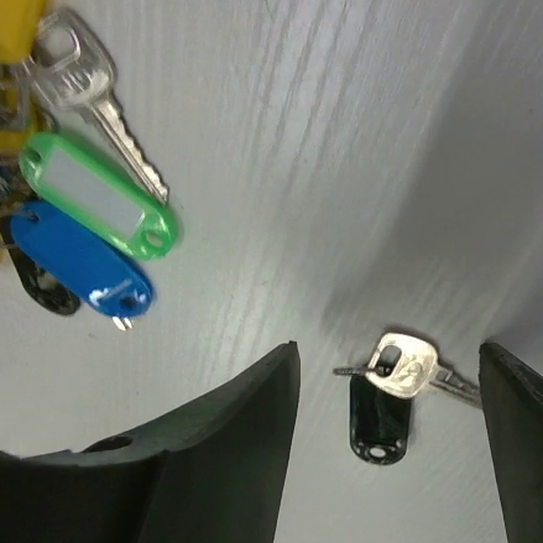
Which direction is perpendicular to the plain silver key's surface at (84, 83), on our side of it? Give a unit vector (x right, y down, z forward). x=-0.43, y=0.54, z=-0.73
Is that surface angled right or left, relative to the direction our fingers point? left
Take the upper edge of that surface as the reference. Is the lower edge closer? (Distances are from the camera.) no
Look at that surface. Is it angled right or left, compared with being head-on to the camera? left
